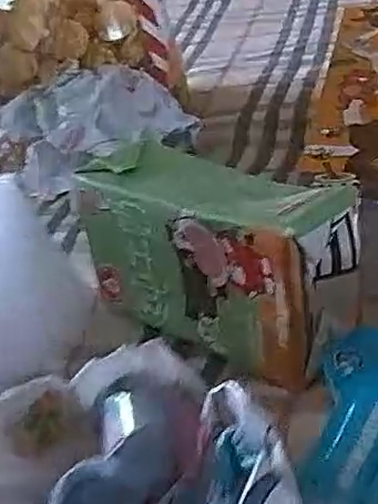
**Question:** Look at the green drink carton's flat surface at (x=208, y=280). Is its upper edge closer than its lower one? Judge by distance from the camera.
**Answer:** Yes

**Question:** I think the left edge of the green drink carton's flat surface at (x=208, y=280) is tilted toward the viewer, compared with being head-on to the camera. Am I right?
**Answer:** No

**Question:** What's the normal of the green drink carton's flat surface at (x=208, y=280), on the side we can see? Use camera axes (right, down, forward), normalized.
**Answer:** x=-0.71, y=0.39, z=-0.59

